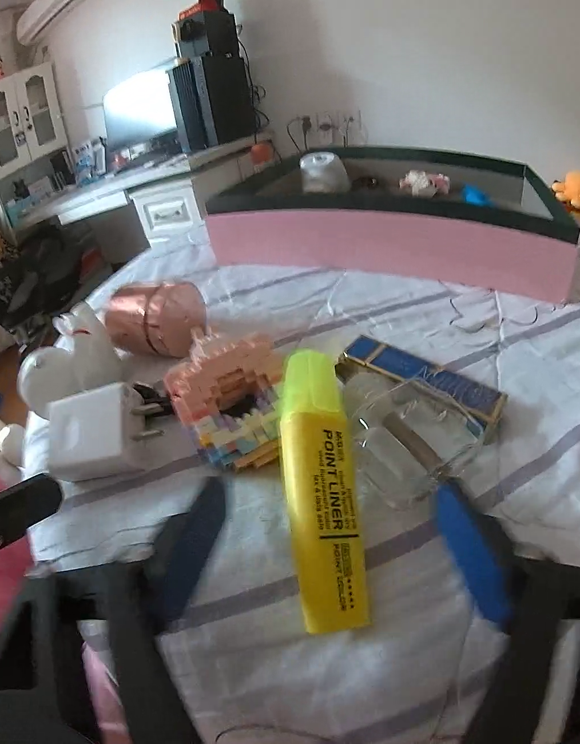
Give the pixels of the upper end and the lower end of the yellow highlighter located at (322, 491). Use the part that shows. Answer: (308, 349) and (337, 631)
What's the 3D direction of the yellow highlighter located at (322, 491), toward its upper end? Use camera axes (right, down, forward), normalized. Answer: (-0.05, -0.87, 0.50)
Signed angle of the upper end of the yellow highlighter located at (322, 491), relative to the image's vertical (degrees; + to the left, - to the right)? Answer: 6
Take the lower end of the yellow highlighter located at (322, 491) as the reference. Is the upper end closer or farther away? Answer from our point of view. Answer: farther away
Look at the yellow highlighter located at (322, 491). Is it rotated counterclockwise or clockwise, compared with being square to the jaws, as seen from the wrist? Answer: CCW
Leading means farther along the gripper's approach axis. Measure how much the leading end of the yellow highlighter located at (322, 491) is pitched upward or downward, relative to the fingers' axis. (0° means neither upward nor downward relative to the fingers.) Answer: 49° up
